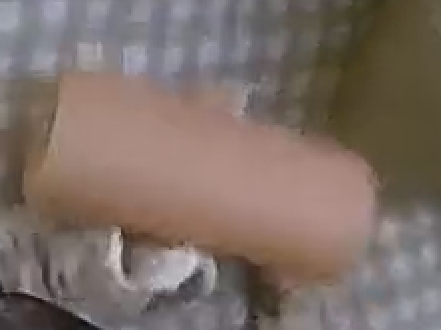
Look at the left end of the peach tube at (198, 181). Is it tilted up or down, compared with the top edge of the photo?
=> up
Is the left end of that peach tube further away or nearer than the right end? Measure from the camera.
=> nearer
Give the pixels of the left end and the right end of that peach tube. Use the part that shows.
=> (21, 120) and (374, 237)
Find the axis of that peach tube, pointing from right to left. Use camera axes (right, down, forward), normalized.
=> (-0.86, -0.30, -0.42)
